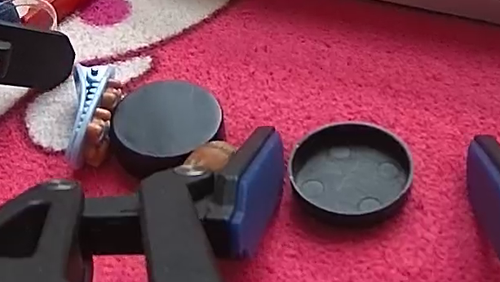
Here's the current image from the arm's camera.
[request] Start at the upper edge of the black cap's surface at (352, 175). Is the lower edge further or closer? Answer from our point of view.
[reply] closer
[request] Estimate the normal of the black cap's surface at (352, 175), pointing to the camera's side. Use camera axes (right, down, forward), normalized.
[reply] [-0.08, -0.70, -0.71]
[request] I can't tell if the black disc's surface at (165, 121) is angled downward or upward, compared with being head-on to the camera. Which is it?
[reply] up
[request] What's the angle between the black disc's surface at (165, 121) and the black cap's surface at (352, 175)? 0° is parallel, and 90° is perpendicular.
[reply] 2°
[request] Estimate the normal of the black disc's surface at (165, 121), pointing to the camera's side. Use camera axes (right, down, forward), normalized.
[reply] [-0.04, -0.71, -0.71]
